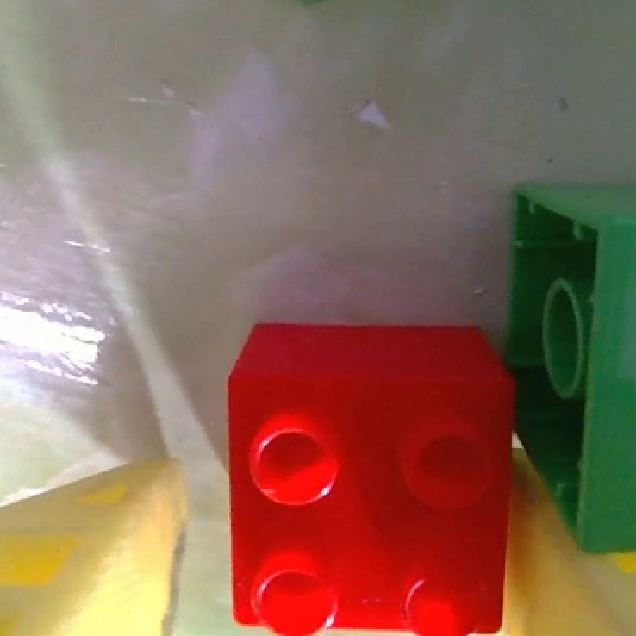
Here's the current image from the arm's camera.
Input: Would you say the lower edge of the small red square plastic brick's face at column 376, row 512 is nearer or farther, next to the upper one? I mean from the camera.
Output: farther
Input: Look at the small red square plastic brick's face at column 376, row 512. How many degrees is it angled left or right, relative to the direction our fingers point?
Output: 0 deg
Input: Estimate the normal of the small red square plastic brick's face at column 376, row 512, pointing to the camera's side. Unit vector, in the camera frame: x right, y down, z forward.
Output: (-0.02, 0.27, -0.96)
